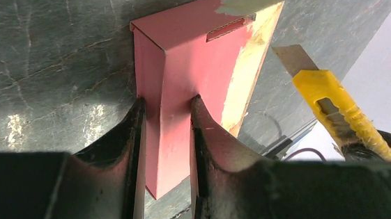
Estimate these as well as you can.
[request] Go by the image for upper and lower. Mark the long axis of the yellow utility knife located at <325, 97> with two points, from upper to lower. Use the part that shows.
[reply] <279, 42> and <382, 164>
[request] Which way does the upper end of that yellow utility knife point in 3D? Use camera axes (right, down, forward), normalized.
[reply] [-0.56, -0.82, 0.12]
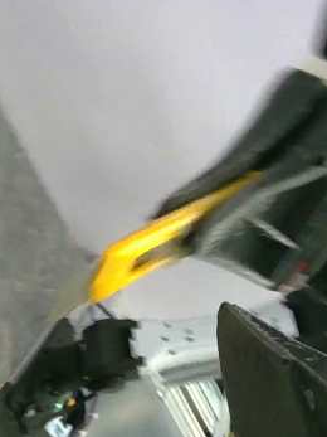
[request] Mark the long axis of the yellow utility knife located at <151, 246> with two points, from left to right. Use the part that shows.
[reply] <52, 319> and <254, 169>
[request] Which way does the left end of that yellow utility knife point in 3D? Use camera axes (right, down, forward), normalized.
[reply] [-0.62, 0.44, -0.65]
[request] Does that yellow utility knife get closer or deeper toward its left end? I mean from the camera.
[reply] Closer.
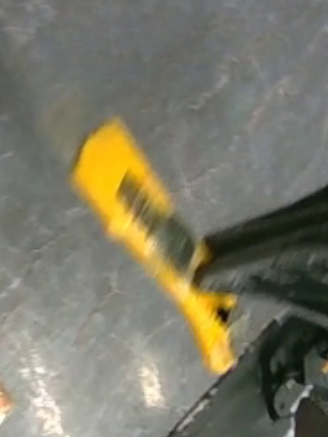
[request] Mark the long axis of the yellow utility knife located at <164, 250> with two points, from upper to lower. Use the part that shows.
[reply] <88, 135> and <238, 362>
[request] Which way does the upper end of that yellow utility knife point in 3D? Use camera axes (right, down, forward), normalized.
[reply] [-0.37, -0.59, -0.72]
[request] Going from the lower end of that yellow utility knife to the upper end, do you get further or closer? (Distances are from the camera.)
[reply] Closer.
